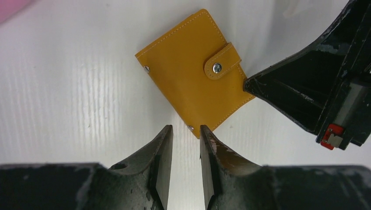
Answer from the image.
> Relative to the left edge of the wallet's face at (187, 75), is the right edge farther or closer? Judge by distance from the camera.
farther
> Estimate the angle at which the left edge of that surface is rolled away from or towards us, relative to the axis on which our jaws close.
12 deg towards
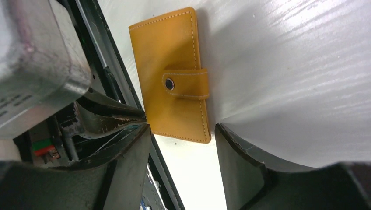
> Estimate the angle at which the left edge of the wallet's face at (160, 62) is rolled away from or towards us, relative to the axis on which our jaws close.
39 deg away
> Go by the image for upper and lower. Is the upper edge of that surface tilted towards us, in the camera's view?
yes
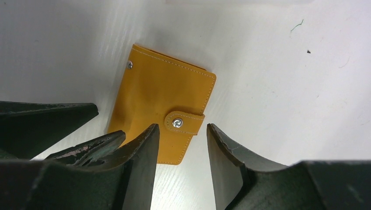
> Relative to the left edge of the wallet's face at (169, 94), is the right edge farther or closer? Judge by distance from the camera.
farther
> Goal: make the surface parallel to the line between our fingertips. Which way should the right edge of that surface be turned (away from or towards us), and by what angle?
turn it 17 deg towards us
